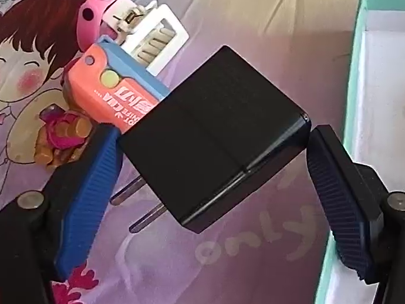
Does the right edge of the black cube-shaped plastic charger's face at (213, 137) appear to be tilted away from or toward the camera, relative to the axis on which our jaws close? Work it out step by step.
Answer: Normal (right, down, forward): x=-0.27, y=-0.29, z=-0.92
Line between the fingertips: x=1.00, y=0.01, z=-0.02
Result: toward the camera
